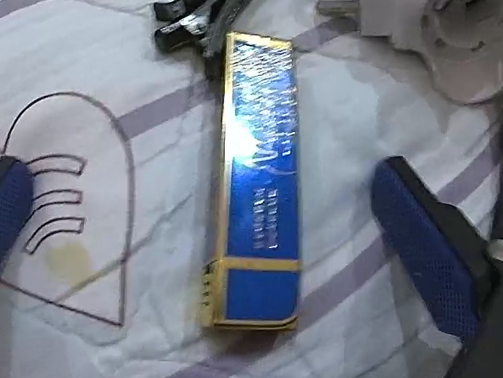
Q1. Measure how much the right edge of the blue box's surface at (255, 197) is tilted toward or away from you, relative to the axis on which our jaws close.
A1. 5 degrees away.

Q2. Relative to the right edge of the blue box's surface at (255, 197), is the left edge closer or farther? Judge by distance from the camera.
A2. Closer.

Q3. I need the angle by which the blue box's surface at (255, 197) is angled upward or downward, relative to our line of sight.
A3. 17 degrees up.

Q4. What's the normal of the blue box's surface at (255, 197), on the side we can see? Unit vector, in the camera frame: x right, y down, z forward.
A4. [0.22, -0.31, -0.93]

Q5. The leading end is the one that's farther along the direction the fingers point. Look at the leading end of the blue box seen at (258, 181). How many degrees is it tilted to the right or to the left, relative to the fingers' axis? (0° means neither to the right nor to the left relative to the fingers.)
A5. 7 degrees right.

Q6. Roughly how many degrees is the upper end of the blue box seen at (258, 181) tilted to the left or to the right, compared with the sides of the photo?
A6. 2 degrees right.

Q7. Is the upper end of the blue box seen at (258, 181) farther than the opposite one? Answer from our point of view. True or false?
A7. True.

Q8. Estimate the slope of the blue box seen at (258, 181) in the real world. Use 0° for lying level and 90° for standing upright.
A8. 1 degree.

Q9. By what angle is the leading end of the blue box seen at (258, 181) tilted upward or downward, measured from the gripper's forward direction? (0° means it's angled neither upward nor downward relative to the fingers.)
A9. 36 degrees up.

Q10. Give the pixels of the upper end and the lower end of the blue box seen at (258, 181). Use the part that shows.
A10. (260, 32) and (250, 328)

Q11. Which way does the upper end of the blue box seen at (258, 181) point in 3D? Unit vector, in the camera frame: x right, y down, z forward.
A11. [0.03, -0.95, 0.32]

